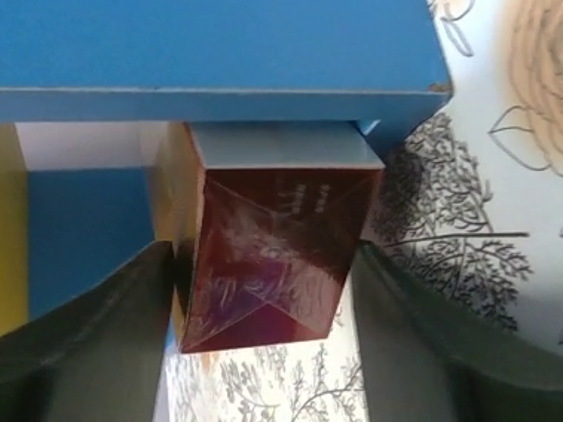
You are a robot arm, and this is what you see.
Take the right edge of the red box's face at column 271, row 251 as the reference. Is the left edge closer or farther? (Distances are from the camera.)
closer

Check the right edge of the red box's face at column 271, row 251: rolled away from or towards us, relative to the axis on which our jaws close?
away

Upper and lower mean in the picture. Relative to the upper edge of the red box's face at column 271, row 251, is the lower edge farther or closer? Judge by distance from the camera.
farther

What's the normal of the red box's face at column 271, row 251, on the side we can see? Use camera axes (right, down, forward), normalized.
x=0.25, y=0.63, z=-0.73

